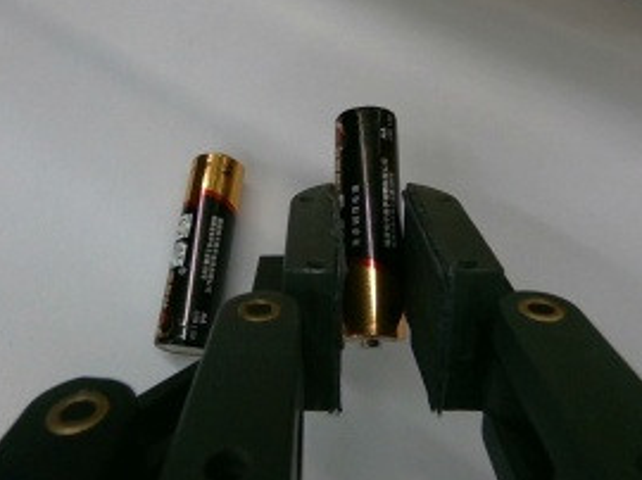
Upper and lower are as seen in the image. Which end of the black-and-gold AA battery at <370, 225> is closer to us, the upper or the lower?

the lower end

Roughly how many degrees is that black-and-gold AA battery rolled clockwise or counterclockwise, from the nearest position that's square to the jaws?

counterclockwise by 1 degree

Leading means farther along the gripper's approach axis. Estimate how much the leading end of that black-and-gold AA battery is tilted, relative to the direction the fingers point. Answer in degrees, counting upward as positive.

48

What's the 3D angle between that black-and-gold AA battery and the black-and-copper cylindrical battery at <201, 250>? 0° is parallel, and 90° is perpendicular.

8 degrees

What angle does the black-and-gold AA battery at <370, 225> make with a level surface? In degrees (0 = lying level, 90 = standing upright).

1 degree

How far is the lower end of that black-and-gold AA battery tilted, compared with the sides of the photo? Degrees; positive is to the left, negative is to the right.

-3

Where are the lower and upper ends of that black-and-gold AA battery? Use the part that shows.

<376, 345> and <363, 107>

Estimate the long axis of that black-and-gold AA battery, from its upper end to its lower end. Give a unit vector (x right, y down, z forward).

[0.01, 0.94, -0.35]

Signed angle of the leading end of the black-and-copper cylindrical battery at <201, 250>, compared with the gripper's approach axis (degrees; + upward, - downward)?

49

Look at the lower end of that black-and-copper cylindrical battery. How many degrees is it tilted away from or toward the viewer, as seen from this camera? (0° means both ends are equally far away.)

toward the viewer by 16 degrees

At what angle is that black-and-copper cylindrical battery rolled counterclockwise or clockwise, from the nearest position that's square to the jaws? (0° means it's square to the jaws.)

clockwise by 9 degrees

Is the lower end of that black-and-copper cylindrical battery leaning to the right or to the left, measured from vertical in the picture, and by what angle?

to the left by 13 degrees

